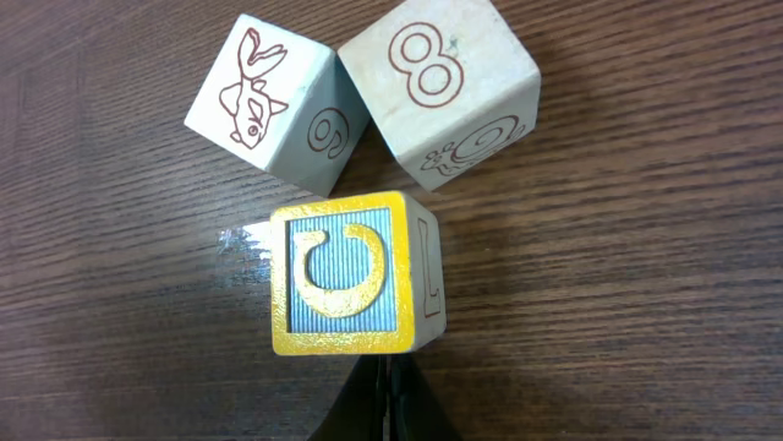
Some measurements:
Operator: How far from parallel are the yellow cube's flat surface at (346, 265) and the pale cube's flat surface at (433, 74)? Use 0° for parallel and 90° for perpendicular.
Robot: 2°.
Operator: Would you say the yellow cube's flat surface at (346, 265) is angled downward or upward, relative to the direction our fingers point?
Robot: Up.
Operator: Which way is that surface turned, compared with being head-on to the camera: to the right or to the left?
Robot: Left.
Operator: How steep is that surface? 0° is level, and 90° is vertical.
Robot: 2°.
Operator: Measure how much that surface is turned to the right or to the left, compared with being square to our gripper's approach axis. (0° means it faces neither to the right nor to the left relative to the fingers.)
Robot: 21° left.
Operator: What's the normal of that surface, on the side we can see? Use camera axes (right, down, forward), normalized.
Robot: (-0.29, -0.18, -0.94)
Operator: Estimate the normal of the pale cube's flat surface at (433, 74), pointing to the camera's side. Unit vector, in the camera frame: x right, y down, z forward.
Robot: (-0.30, -0.14, -0.94)
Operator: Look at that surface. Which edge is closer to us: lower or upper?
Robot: Lower.
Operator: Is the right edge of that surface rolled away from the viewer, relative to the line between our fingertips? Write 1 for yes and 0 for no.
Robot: 0
